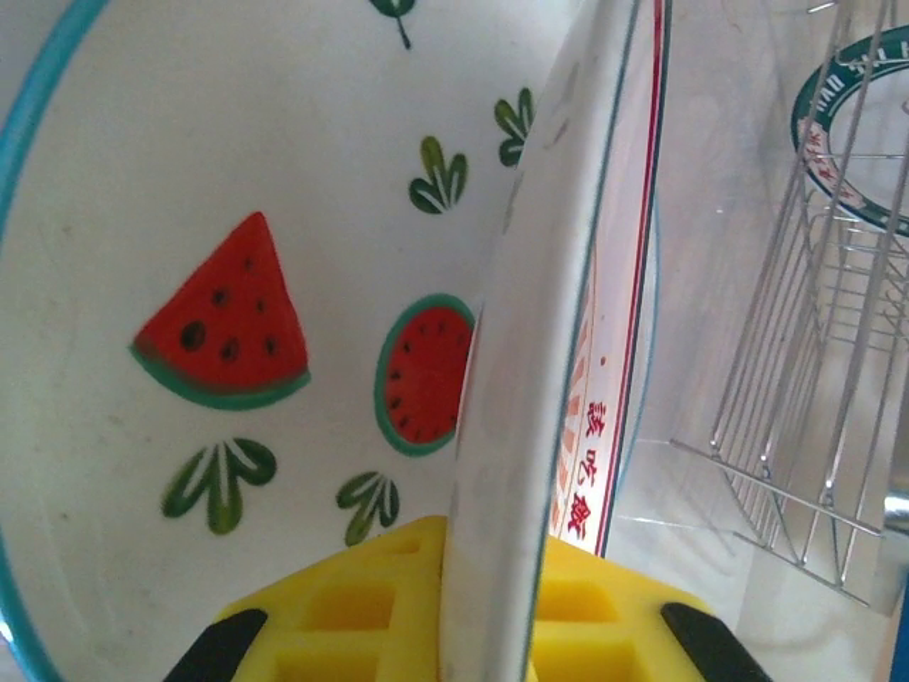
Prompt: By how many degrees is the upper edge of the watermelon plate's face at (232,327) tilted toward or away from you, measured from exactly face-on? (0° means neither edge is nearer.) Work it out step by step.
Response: Normal (right, down, forward): (0.75, 0.09, -0.65)
Result: Toward me by 5 degrees

